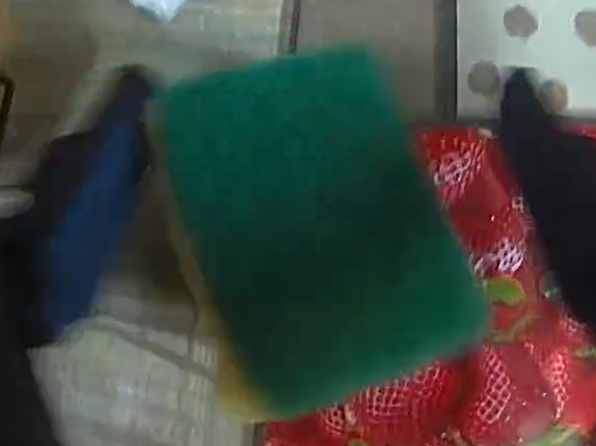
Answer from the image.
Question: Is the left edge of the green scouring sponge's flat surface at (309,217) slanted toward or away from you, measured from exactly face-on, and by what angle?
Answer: toward by 2 deg

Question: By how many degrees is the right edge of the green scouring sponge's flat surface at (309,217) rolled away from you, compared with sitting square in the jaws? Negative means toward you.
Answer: 3

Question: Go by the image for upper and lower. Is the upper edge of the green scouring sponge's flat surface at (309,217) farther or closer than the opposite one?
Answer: farther

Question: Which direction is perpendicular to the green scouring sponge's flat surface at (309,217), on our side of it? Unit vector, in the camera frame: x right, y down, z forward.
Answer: [0.02, -0.17, -0.99]

